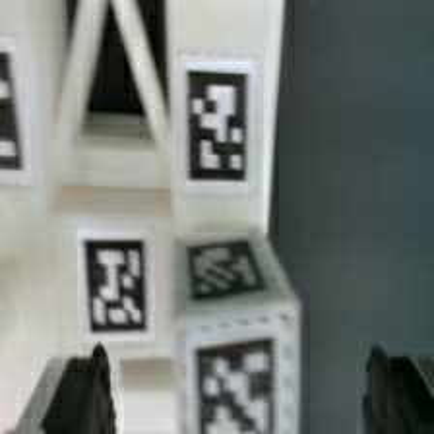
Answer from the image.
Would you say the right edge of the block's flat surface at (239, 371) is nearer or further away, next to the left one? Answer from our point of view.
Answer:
further away
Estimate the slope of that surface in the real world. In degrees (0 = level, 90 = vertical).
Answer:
2°
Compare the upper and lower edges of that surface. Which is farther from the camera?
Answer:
lower
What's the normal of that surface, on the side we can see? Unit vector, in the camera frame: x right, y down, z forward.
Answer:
(0.10, 0.31, -0.94)
